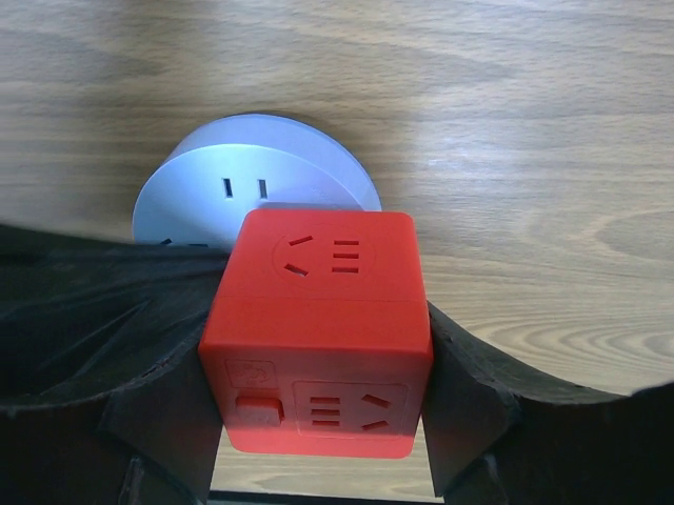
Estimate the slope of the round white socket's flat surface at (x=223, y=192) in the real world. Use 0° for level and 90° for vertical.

2°

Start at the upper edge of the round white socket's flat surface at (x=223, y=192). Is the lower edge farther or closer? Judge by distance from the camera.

farther

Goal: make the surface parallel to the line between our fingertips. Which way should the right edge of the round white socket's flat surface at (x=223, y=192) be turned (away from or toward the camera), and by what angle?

turn it away from the camera by 2°

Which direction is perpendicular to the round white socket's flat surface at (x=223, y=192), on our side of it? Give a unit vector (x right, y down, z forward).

x=-0.04, y=0.58, z=-0.81

